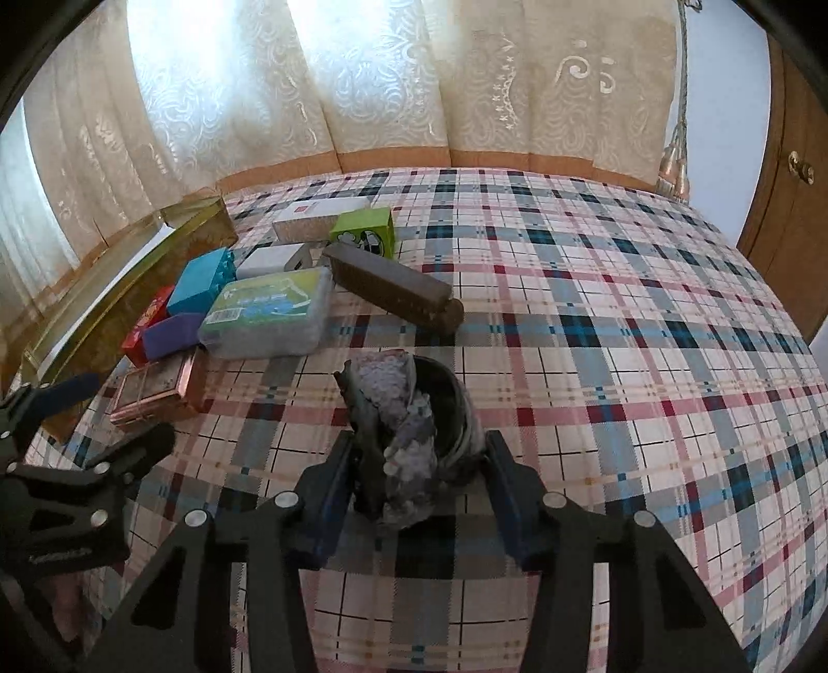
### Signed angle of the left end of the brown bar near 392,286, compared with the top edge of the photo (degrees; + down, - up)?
-27

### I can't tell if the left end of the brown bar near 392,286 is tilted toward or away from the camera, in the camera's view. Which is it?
Away.

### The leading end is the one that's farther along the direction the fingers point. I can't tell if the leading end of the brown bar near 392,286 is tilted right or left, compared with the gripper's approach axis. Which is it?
Left.

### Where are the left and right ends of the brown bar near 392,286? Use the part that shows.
322,252 and 461,322

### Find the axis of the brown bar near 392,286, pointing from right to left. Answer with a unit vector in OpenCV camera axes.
[-0.78, -0.46, 0.43]

